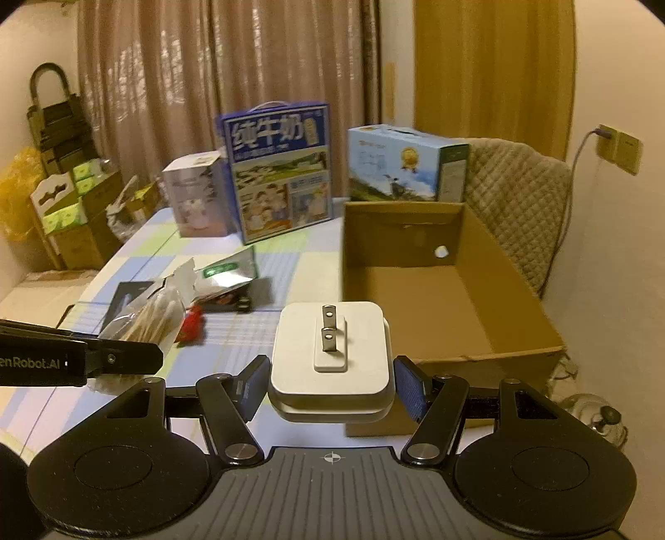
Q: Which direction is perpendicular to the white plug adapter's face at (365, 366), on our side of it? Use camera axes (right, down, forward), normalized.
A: [-0.04, -0.76, -0.65]
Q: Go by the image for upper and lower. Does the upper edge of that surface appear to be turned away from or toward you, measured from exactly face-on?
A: away
